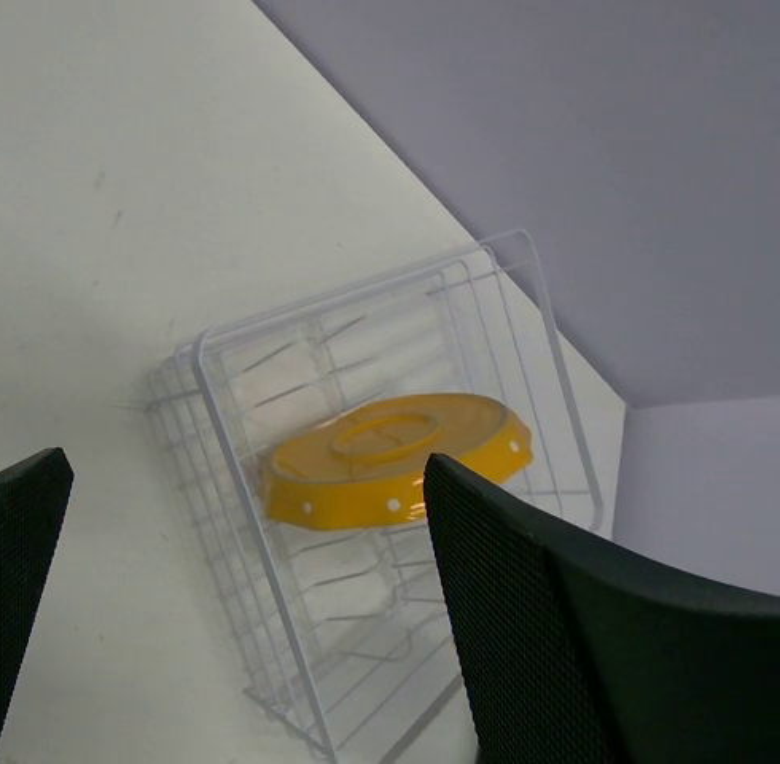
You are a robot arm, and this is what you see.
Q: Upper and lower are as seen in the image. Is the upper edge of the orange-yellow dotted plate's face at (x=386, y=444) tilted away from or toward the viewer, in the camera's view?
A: away from the viewer
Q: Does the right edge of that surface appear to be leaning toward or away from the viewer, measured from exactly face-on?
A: toward the viewer
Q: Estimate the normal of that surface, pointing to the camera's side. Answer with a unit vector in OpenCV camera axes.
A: [-0.20, -0.94, -0.27]
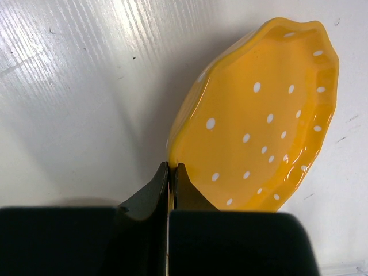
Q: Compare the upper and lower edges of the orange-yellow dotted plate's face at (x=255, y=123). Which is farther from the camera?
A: the lower edge
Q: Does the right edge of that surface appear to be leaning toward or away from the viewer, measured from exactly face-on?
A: away from the viewer
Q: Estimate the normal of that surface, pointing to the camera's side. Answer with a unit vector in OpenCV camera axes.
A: [0.49, 0.38, -0.79]
